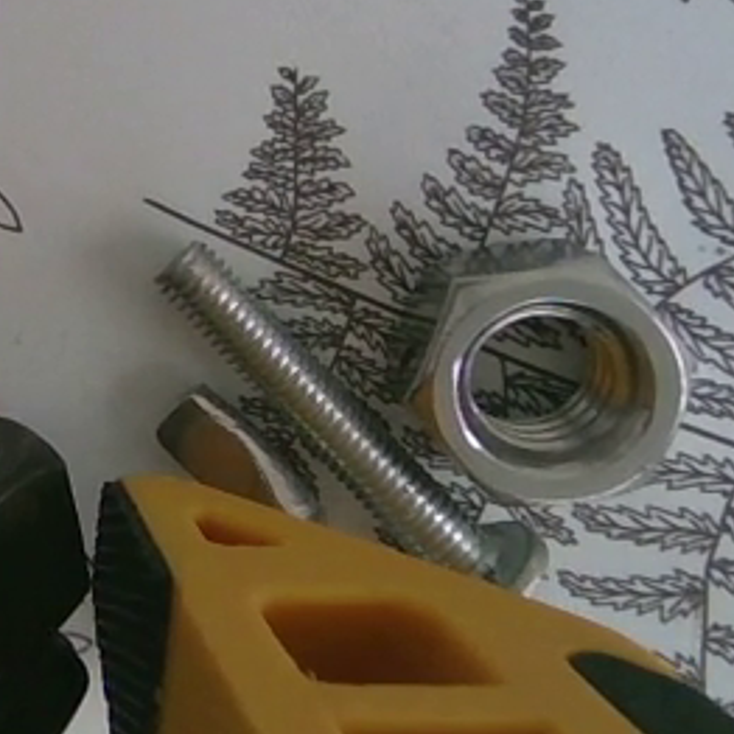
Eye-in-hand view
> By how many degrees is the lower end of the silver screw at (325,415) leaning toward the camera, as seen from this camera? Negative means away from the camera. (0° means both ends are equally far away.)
-15
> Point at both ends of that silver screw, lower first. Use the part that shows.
(496,595) and (177,260)
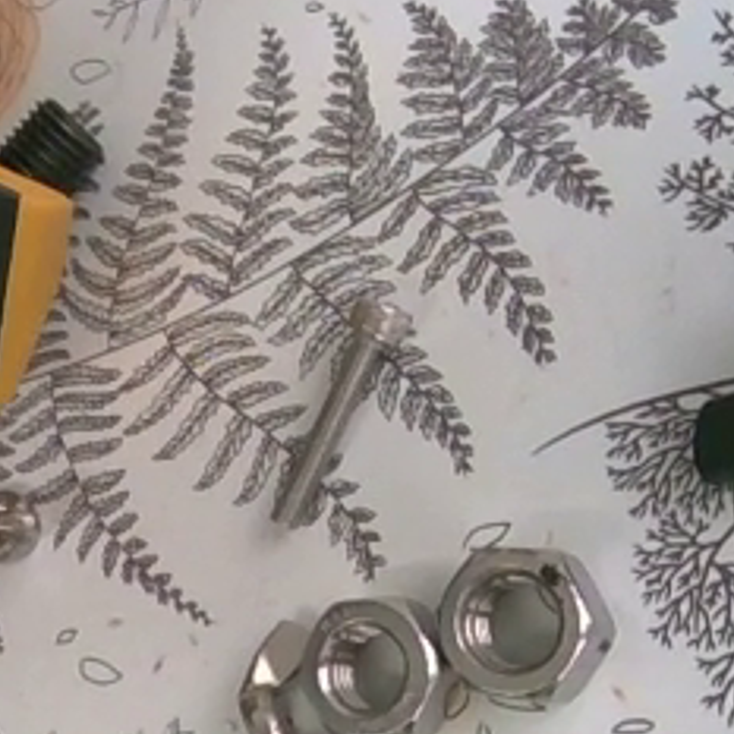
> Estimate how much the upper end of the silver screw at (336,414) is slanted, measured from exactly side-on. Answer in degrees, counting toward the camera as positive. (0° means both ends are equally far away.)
5
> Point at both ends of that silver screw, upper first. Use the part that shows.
(389,301) and (284,524)
